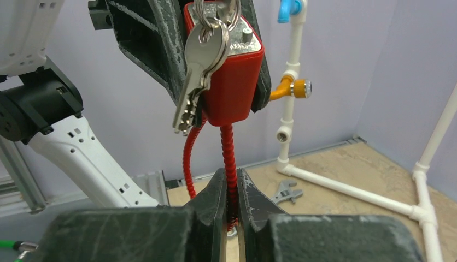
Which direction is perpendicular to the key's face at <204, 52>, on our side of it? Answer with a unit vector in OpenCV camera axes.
x=-0.65, y=0.03, z=-0.76
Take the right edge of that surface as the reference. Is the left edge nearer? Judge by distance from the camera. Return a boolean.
False
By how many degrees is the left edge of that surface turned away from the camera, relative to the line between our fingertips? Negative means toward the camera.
39
